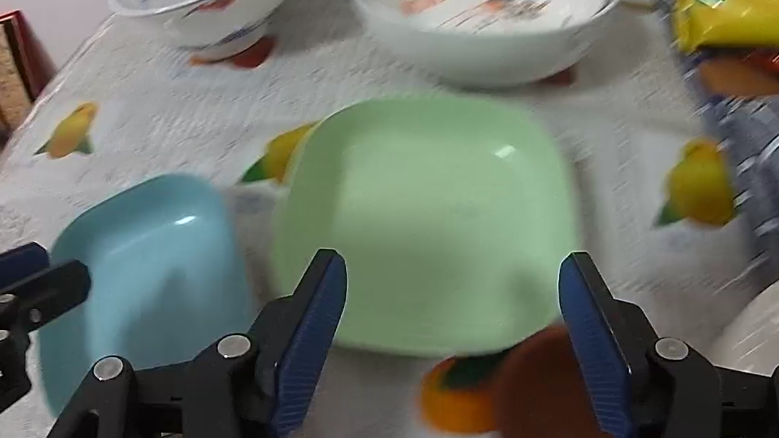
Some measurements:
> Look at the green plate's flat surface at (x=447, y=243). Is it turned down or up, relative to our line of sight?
up
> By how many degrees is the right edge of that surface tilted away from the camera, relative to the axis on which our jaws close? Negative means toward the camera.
0
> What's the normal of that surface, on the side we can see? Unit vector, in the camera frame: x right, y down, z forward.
[-0.11, -0.52, -0.85]
